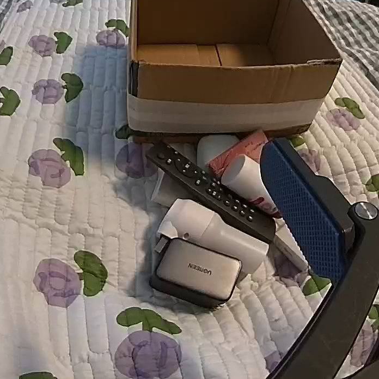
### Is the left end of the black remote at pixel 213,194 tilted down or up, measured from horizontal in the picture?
up

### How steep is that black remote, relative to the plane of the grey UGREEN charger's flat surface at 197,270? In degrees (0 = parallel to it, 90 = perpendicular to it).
11°

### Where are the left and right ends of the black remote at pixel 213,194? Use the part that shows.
151,147 and 276,237

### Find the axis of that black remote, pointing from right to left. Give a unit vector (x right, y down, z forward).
(-0.79, -0.61, -0.05)

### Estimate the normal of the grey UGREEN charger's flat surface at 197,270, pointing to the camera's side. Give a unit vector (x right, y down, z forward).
(0.21, -0.51, -0.84)

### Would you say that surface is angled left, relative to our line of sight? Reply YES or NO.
NO

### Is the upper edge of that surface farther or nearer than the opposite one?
farther

